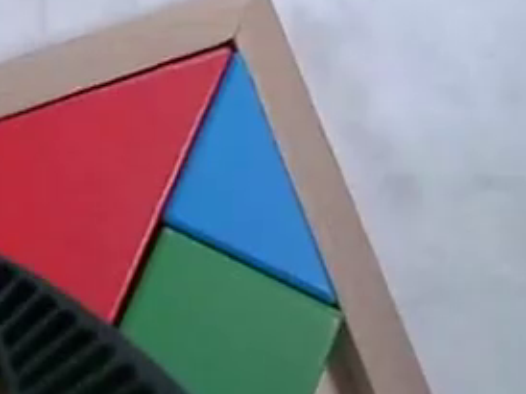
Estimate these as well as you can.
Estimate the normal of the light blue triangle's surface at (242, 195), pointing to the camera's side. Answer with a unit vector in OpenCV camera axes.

(0.38, -0.13, -0.92)

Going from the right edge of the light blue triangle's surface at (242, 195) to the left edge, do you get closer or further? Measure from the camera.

closer

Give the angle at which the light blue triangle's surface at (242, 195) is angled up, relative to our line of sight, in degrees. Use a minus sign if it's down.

8

